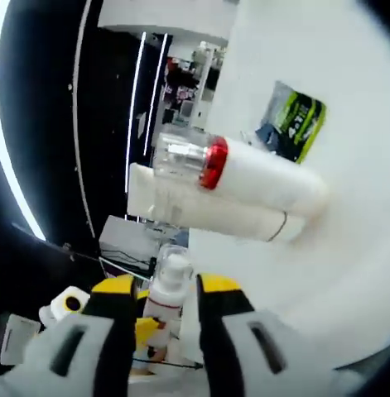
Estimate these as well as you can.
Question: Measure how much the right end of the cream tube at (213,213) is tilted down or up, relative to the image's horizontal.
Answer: Down by 14 deg.

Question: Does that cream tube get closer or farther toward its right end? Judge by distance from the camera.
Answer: Farther.

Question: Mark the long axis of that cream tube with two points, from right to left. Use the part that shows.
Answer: (301,234) and (123,191)

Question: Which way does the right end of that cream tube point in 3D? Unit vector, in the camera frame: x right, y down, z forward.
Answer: (0.96, 0.24, 0.11)

